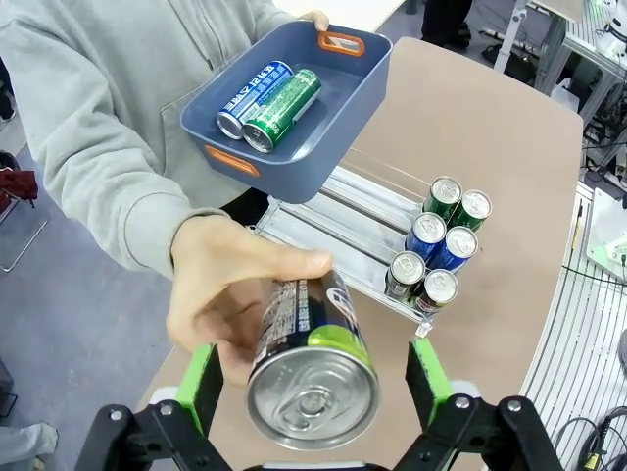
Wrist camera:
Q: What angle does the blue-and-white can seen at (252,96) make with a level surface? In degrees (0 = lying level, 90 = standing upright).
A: 0 deg
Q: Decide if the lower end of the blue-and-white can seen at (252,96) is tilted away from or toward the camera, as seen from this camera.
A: toward the camera
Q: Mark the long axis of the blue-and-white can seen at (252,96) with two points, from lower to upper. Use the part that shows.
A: (221,131) and (284,62)
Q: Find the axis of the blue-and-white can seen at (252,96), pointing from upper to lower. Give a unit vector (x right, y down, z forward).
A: x=-0.49, y=0.81, z=-0.33
